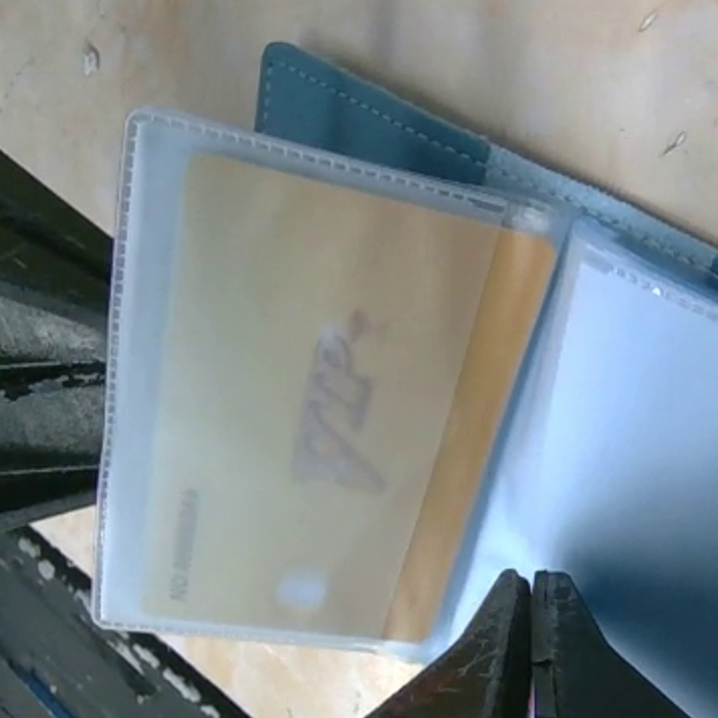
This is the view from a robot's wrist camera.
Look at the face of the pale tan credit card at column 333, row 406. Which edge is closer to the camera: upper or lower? Upper.
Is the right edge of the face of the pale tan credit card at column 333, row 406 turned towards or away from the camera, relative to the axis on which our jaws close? Away.
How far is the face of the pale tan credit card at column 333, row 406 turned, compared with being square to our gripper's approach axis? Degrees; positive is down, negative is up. -19
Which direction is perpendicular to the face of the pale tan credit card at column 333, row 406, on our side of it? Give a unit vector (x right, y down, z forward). [0.02, 0.39, -0.92]
